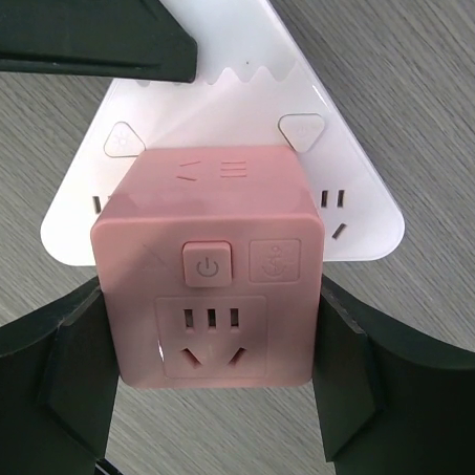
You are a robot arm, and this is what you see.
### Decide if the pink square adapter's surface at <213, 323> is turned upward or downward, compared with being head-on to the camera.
Down.

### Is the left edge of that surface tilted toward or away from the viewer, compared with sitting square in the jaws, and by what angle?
Away by 1°.

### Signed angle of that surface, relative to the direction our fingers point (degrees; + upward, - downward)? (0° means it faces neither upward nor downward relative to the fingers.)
27

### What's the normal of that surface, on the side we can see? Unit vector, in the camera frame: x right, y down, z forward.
(0.01, 0.42, -0.91)

